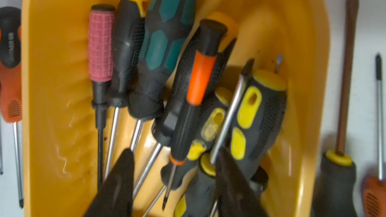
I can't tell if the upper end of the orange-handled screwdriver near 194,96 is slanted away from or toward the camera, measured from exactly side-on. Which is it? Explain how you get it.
Ends: upper 215,20; lower 170,184
Axis, lower to upper (right, down, forward): (0.26, -0.78, -0.56)
Result: toward the camera
